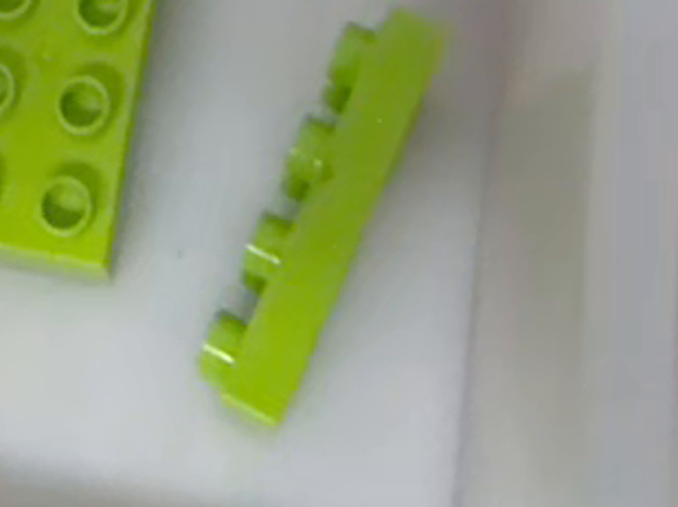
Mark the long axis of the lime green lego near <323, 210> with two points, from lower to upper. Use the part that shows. <240, 411> and <405, 8>
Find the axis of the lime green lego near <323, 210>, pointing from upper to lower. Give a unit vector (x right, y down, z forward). x=-0.40, y=0.92, z=-0.01
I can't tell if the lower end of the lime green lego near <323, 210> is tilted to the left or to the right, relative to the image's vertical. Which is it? left
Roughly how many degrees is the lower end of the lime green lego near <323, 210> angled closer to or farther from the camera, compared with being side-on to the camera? 2° closer
